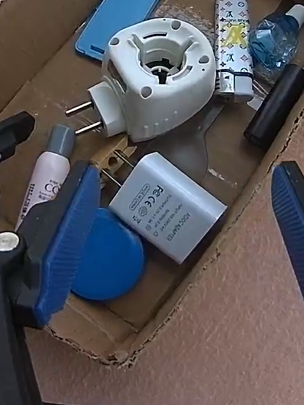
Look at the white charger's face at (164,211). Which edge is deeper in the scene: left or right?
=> Left
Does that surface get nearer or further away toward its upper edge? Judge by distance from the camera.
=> Nearer
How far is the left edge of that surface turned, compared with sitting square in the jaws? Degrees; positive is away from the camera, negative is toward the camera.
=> 15
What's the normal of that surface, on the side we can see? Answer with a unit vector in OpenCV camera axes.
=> (-0.34, 0.22, -0.91)
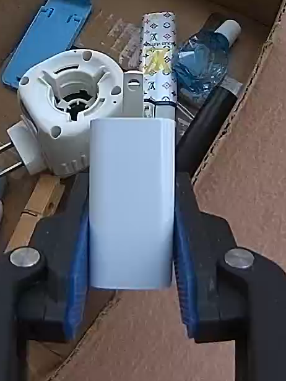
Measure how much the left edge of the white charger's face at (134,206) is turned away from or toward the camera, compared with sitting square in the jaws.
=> 2 degrees away
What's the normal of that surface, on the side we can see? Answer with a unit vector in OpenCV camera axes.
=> (0.00, -0.02, -1.00)
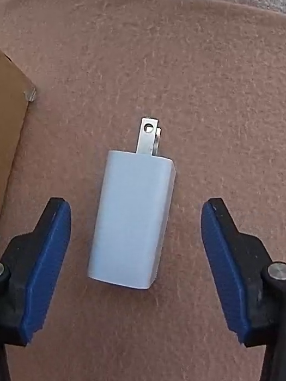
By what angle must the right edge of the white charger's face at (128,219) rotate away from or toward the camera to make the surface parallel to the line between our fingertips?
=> Turn it 8 degrees away from the camera
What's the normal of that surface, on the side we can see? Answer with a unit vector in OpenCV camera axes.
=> (-0.11, -0.10, -0.99)
